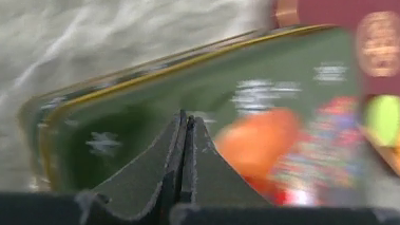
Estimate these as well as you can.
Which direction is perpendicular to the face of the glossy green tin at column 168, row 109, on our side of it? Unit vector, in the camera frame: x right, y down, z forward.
[0.48, 0.16, -0.86]
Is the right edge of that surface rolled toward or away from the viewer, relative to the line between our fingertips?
away
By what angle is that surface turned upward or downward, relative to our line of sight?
10 degrees down
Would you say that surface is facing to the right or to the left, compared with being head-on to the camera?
right
